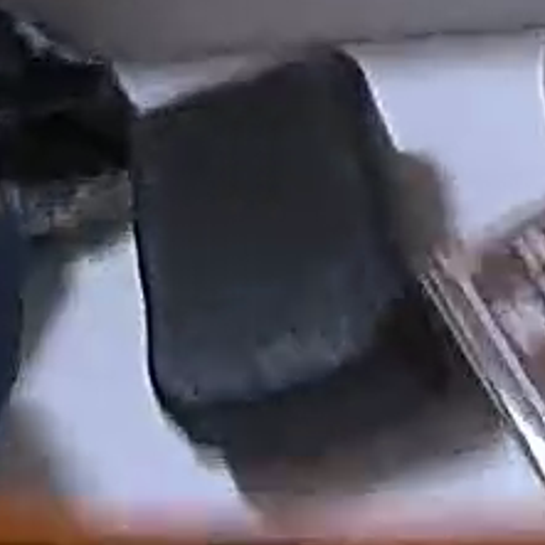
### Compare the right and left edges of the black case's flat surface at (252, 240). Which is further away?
the left edge

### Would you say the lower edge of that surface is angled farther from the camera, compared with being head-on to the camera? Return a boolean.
false

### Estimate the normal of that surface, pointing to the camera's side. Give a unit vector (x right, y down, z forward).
[-0.35, -0.53, -0.77]

